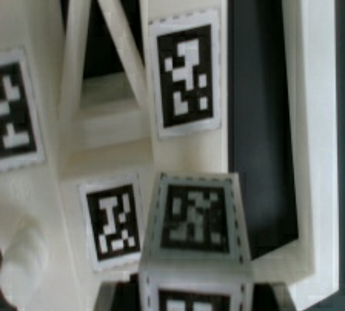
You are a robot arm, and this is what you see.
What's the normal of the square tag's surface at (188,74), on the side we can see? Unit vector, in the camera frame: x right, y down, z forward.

[0.02, 0.38, -0.92]

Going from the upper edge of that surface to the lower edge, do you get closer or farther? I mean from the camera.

farther

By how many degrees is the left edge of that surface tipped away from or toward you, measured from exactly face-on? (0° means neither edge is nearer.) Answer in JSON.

{"direction": "toward", "degrees": 5}

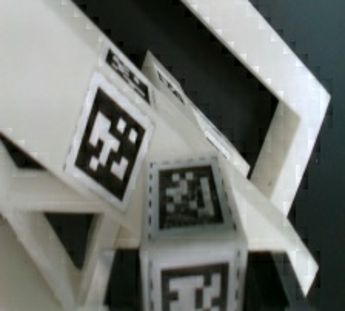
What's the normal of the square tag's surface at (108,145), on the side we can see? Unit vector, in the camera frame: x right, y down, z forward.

[0.19, 0.38, -0.90]

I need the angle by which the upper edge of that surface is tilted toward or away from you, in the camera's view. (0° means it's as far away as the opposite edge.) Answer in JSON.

{"direction": "toward", "degrees": 21}

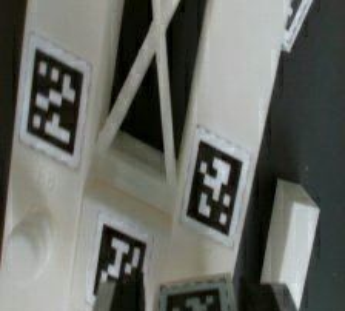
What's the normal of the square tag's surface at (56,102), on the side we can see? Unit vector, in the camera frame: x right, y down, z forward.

[0.00, 0.18, -0.98]

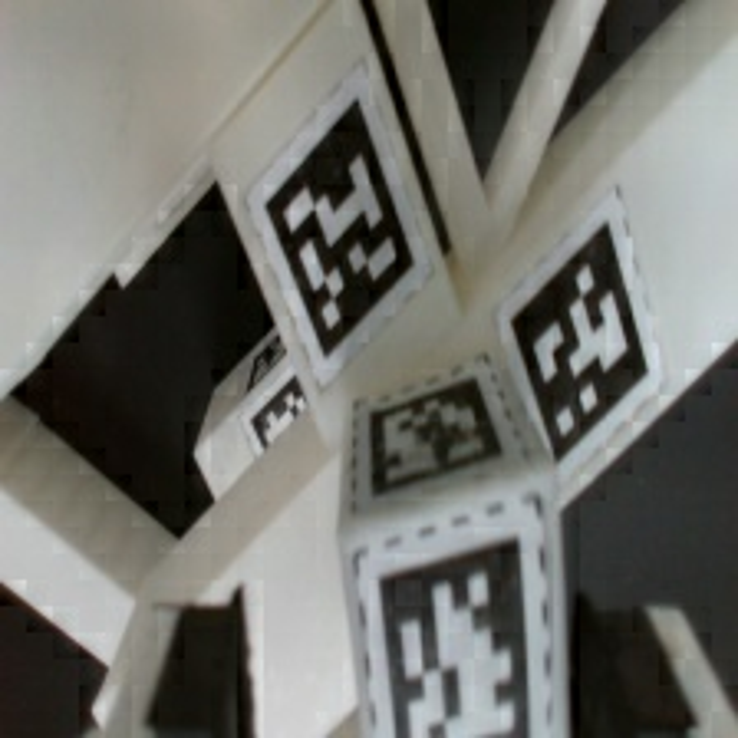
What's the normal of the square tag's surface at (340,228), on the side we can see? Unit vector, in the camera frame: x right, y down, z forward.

[0.05, 0.33, -0.94]

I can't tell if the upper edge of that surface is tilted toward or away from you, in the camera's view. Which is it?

toward

